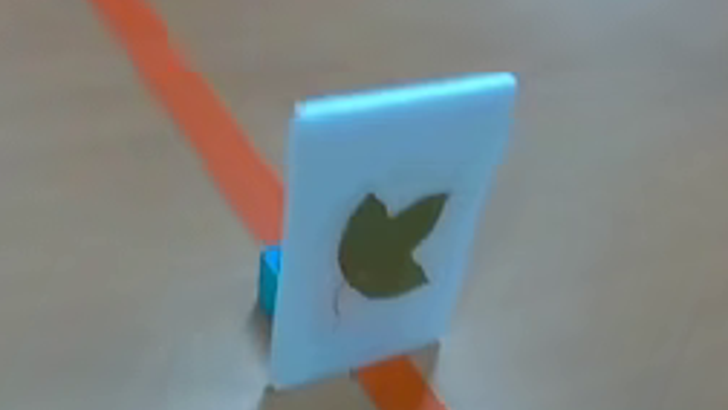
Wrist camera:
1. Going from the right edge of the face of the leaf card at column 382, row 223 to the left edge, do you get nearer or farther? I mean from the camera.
Nearer.
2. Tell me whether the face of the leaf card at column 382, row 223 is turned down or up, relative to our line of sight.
Down.
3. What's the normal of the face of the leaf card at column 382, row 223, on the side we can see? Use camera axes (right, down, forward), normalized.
[0.48, 0.56, -0.68]
